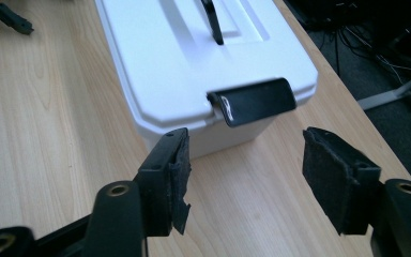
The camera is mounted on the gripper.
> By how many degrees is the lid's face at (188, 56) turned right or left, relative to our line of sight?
10 degrees right
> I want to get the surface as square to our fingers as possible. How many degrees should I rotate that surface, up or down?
turn it 43 degrees down
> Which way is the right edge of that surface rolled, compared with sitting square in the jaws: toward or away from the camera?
away
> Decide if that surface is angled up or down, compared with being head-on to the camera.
up
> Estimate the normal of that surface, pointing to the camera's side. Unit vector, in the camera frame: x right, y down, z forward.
x=0.18, y=-0.43, z=-0.89
